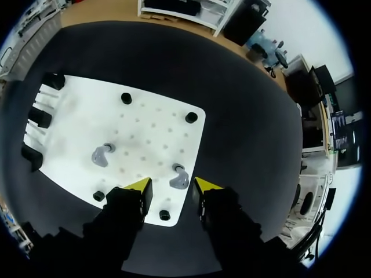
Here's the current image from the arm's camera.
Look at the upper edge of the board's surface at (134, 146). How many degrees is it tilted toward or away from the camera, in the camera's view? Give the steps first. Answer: Normal (right, down, forward): (0.28, -0.11, -0.95)
Result: 3 degrees away
